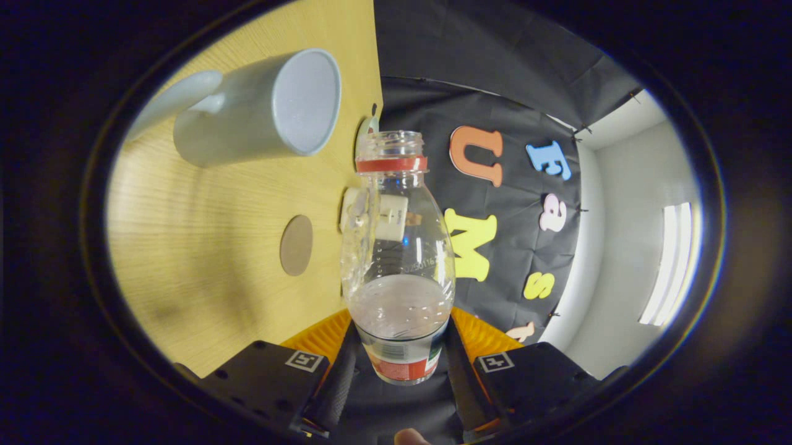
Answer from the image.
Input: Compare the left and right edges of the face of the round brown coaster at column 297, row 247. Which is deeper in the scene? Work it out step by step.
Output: Normal (right, down, forward): x=0.99, y=0.09, z=-0.09
Result: right
